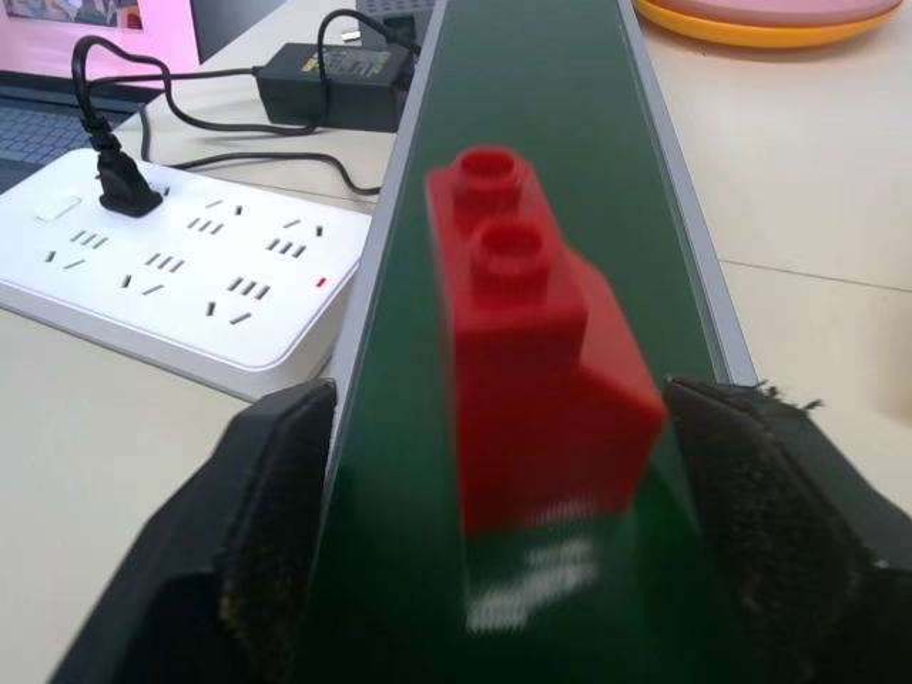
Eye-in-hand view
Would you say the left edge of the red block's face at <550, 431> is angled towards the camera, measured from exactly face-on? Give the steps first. Normal (right, down, forward): [0.11, 0.60, -0.79]
Result: yep
